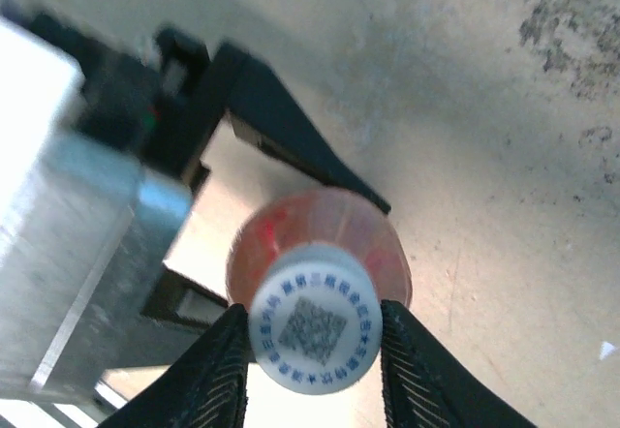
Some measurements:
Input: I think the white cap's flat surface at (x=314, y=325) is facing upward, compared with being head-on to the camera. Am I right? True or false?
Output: false
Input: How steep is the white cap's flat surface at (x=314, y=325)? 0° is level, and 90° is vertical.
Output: 6 degrees
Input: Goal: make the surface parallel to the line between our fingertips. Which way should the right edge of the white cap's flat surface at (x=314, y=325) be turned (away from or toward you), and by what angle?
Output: 0 degrees
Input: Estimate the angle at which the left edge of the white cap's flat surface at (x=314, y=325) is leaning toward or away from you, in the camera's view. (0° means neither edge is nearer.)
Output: away from me by 1 degree
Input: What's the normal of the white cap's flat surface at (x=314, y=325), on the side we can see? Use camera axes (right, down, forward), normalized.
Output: (-0.03, 0.14, -0.99)
